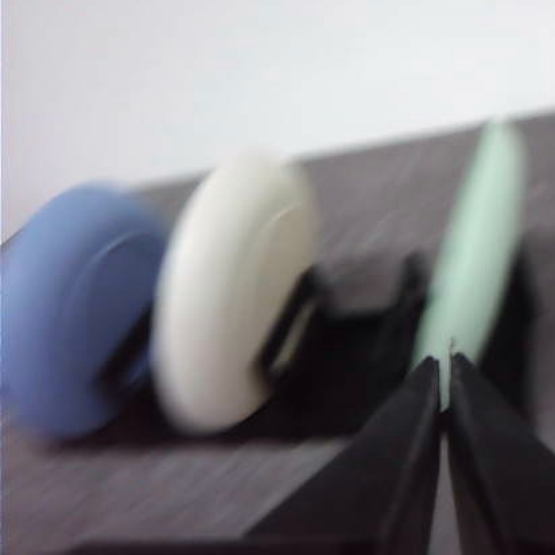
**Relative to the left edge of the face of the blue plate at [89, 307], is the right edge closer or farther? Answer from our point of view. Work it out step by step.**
Normal (right, down, forward): (0.92, 0.09, -0.38)
Result: farther

